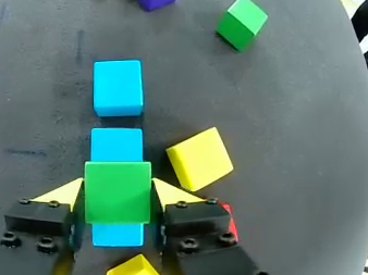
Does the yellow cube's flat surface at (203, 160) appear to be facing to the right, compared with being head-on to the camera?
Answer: yes
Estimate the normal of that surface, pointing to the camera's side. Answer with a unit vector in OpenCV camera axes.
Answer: (0.25, -0.12, -0.96)
